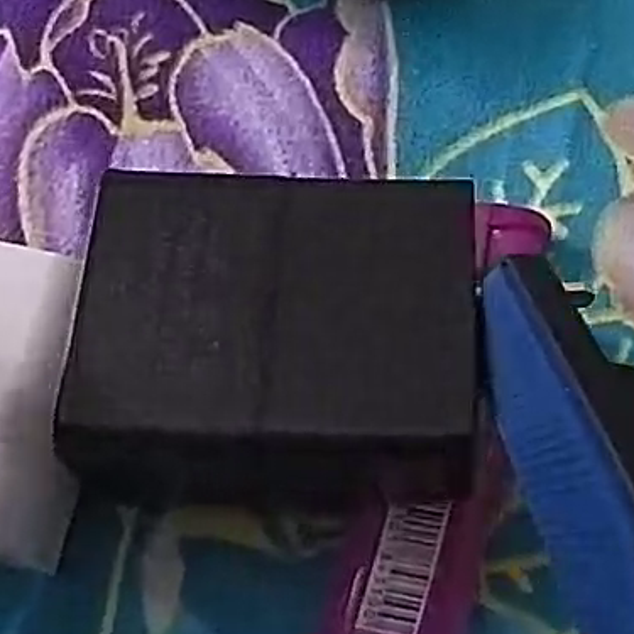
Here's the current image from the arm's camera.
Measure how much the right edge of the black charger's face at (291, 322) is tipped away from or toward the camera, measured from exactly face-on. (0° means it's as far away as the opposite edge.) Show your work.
Normal (right, down, forward): x=-0.02, y=-0.40, z=-0.92
Result: 3 degrees toward

